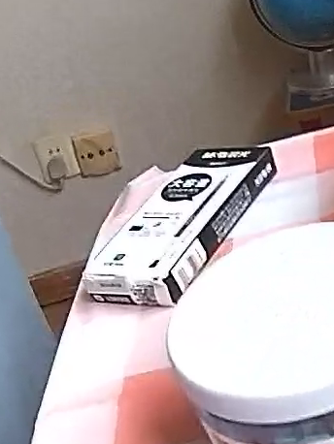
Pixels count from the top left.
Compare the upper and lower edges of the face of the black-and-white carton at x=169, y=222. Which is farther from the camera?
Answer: Upper.
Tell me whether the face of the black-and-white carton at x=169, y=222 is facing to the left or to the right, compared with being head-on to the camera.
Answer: Left.
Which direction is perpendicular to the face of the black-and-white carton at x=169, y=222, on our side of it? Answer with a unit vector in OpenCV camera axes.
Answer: x=-0.31, y=-0.84, z=-0.45
